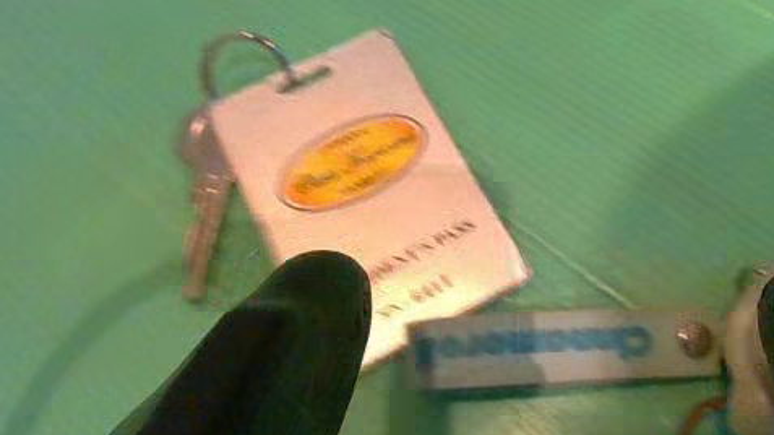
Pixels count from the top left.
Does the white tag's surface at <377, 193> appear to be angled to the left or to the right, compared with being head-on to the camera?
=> left
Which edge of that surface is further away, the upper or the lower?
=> upper
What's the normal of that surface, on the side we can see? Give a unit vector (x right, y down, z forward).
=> [-0.24, -0.41, -0.88]
